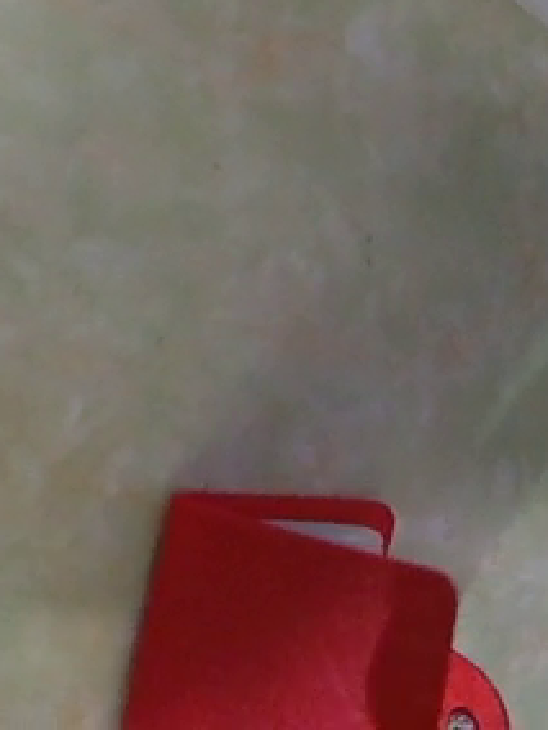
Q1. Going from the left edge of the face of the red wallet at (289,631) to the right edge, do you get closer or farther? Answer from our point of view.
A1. closer

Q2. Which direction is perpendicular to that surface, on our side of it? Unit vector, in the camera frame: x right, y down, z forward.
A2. (-0.29, -0.01, -0.96)

